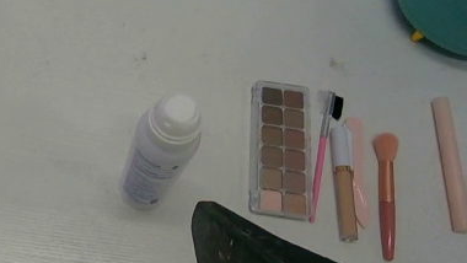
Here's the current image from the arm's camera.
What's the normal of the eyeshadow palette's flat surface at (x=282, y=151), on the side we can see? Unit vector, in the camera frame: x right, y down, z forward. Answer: (0.29, -0.40, -0.87)
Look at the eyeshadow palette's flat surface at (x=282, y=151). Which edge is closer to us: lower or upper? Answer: the lower edge
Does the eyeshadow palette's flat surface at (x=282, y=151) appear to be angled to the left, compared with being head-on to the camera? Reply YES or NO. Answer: NO
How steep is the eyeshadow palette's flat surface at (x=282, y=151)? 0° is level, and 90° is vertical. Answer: 1°
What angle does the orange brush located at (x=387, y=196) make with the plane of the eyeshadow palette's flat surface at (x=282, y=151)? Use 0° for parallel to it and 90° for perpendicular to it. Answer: 1°
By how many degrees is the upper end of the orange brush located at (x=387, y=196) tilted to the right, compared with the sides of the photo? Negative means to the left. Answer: -2
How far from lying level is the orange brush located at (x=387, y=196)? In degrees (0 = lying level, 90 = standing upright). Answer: 0°
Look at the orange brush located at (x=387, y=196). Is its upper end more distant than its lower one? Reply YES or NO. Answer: YES
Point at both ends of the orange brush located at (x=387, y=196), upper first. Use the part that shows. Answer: (x=385, y=133) and (x=389, y=261)
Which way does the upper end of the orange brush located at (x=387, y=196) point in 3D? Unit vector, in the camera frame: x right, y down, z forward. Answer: (0.08, -0.89, 0.45)
